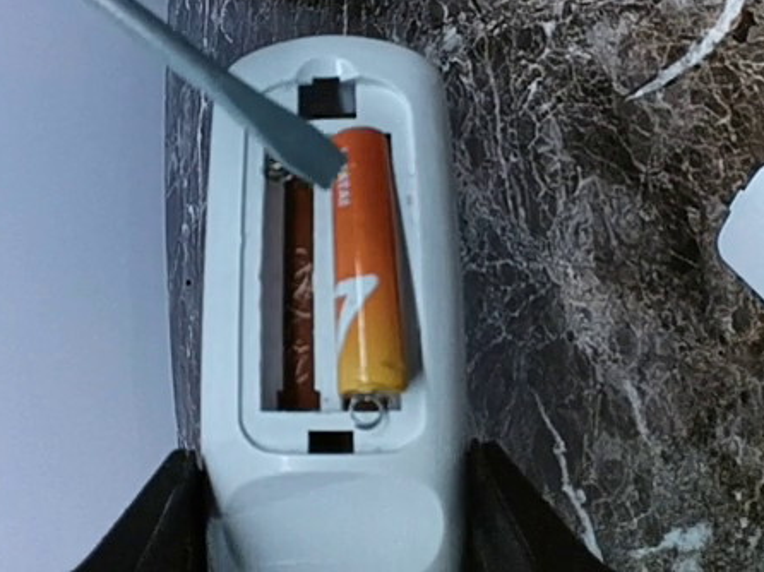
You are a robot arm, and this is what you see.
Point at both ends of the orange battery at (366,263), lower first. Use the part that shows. (370,397) and (361,128)
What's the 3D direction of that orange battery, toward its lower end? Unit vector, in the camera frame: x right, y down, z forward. (0.04, 0.98, -0.21)
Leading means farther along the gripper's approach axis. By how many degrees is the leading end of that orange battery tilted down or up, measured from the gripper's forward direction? 42 degrees up.
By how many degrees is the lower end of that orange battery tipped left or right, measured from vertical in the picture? 2 degrees right.
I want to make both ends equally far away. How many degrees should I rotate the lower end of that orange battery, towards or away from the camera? Turn it 15 degrees away from the camera.
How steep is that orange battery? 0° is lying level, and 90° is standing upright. 5 degrees.
